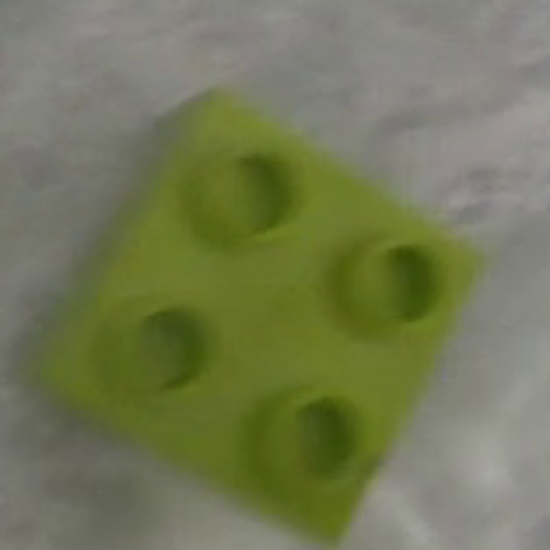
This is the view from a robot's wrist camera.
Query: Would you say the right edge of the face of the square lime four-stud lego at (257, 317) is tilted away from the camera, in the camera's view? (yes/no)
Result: Yes
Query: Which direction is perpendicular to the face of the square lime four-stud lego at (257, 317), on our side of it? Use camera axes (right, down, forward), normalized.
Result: [0.27, -0.04, -0.96]
